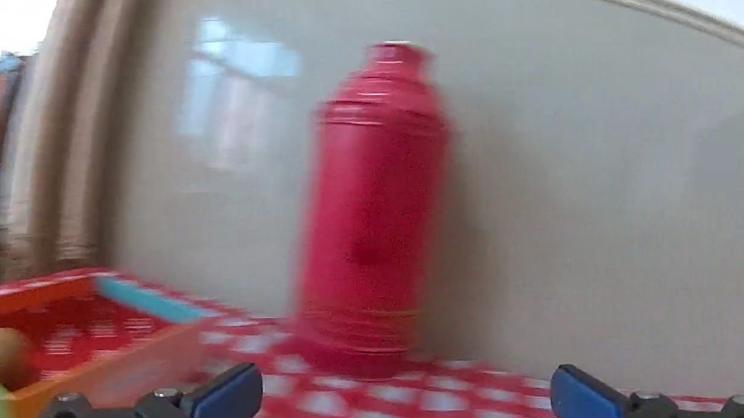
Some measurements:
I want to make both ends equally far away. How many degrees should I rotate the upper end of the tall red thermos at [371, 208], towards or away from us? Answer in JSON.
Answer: {"turn": "away", "degrees": 1}
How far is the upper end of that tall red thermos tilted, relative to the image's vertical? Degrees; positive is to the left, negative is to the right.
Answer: -8
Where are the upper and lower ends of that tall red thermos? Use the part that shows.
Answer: [396, 40] and [350, 377]
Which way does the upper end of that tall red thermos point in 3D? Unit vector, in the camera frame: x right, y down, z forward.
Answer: [0.13, -0.99, -0.02]
